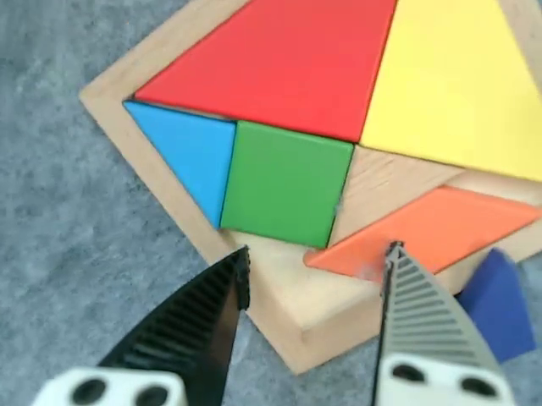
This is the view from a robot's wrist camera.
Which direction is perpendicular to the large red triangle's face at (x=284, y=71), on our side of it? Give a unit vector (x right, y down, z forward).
x=-0.07, y=0.28, z=-0.96
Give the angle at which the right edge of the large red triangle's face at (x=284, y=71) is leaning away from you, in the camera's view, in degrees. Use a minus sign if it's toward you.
-2
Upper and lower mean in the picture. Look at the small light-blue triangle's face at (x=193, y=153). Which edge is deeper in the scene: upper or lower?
Lower.
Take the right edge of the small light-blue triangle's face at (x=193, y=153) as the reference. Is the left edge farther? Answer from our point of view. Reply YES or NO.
YES
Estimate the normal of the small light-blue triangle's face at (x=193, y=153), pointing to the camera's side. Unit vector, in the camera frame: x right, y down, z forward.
x=-0.07, y=0.30, z=-0.95
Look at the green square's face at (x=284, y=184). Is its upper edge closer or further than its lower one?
Closer.
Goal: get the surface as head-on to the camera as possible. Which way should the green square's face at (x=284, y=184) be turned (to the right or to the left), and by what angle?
Turn it 3° right.
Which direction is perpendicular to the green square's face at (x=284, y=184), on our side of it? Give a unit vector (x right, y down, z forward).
x=-0.08, y=0.29, z=-0.95
